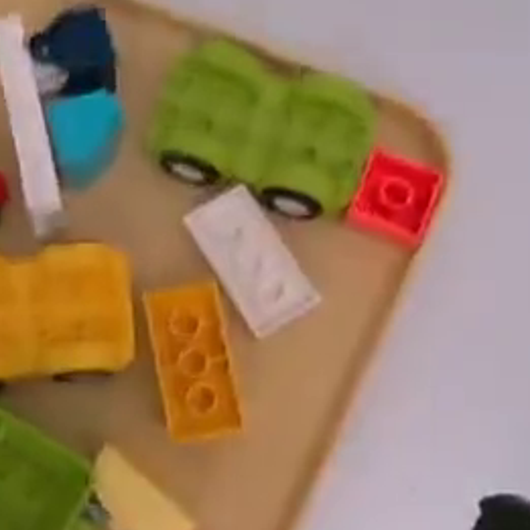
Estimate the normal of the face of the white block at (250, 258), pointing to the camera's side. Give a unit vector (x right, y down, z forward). [0.03, -0.09, -1.00]
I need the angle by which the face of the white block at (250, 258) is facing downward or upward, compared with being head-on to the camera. 6° up
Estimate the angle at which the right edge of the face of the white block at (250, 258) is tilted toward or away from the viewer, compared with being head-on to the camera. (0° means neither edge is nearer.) 1° away
